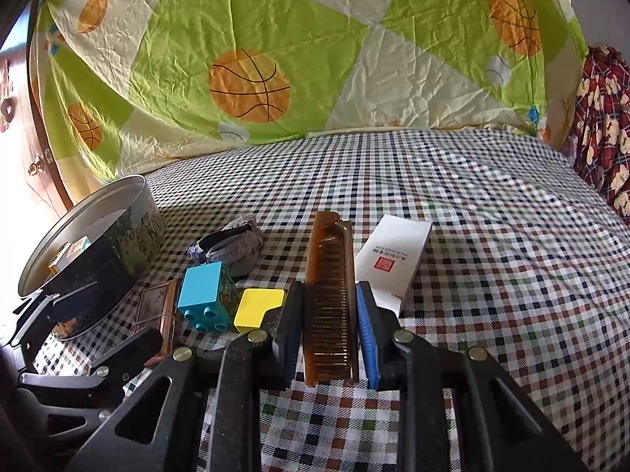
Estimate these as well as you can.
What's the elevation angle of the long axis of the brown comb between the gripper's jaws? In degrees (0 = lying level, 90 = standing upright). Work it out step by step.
Ends: upper x=328, y=211; lower x=332, y=386
Axis, lower to upper (right, down, forward): (0.02, -0.78, 0.62)
Up: (-0.16, -0.77, -0.62)
Result: 12°

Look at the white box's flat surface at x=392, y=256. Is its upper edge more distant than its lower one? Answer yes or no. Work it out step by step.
Normal (right, down, forward): (-0.16, -0.76, -0.63)
Result: Yes

